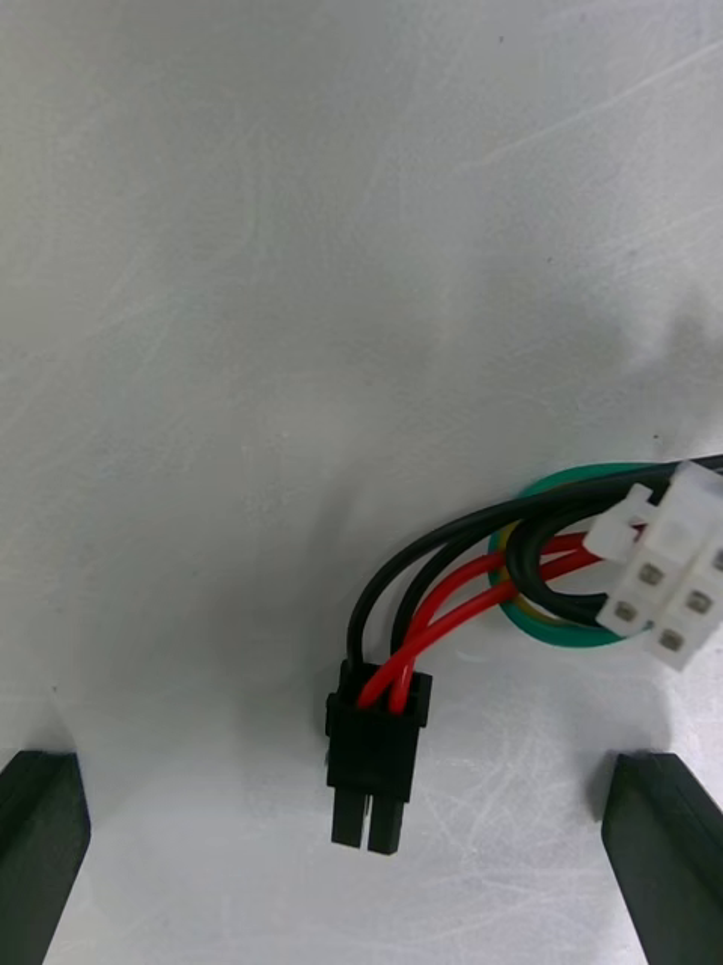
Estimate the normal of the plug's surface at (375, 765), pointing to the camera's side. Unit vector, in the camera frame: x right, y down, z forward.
(-0.09, 0.20, -0.98)
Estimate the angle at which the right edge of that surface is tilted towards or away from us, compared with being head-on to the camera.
Towards by 5°
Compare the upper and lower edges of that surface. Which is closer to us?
Upper
